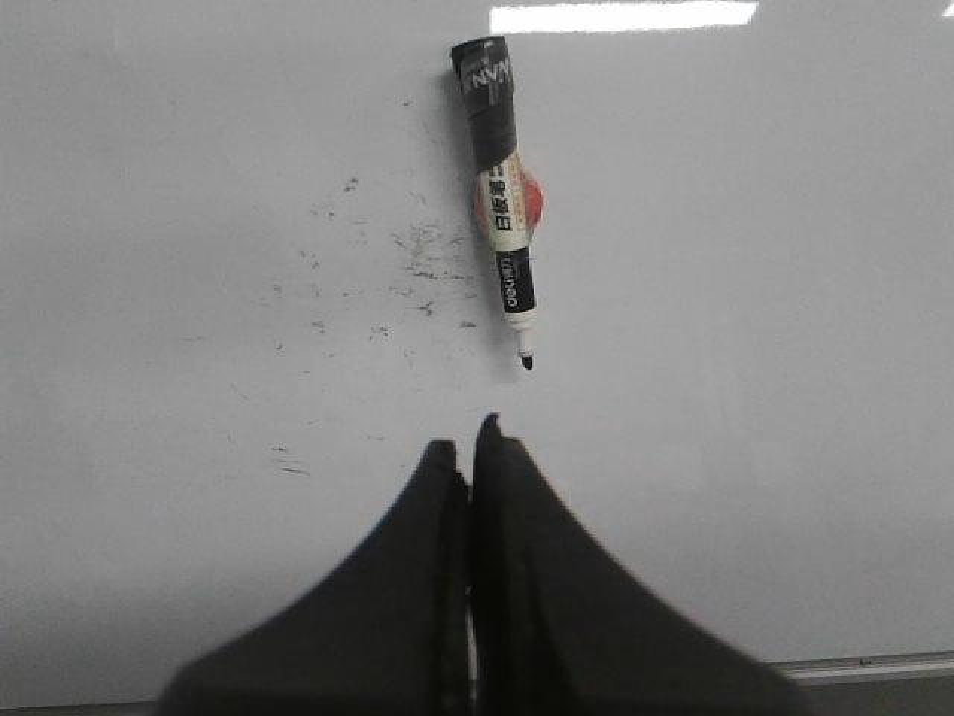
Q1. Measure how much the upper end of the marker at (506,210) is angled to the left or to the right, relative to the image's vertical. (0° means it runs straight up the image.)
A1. 9° left

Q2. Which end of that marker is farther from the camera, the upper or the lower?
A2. lower

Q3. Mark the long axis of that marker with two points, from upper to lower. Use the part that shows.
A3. (480,38) and (530,369)

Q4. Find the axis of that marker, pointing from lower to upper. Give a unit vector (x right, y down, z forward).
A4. [-0.16, -0.88, -0.44]

